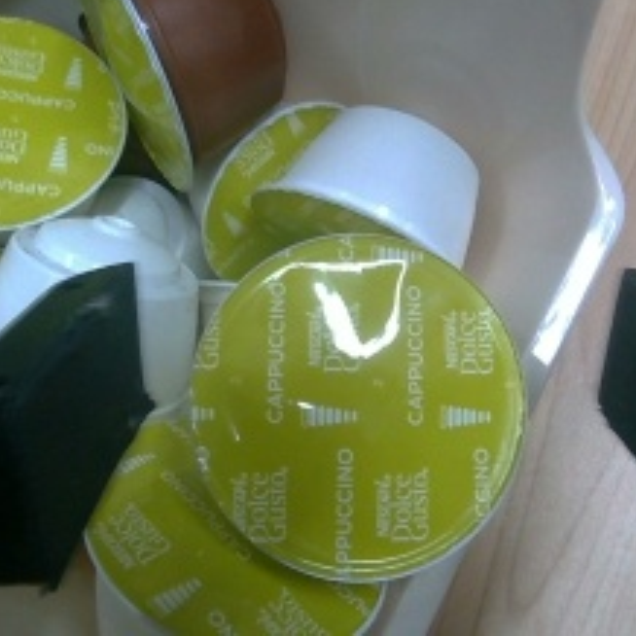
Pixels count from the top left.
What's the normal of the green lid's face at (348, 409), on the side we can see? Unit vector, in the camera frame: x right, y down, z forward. (0.01, -0.18, -0.98)
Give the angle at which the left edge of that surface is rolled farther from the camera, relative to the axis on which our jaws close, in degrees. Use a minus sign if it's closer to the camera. 0
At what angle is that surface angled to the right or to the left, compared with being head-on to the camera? 3° right
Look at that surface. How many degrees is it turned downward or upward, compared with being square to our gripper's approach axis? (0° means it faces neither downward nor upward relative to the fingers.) 31° up
